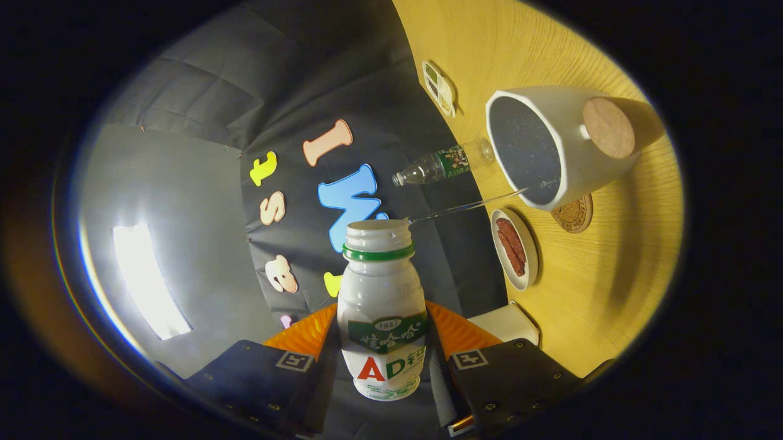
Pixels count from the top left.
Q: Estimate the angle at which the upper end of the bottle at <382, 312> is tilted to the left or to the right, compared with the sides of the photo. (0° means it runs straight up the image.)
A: right by 1 deg
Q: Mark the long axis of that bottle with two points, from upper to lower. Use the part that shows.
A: <384, 219> and <380, 400>
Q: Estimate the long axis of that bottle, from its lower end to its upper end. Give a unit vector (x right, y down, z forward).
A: x=0.02, y=-1.00, z=0.08
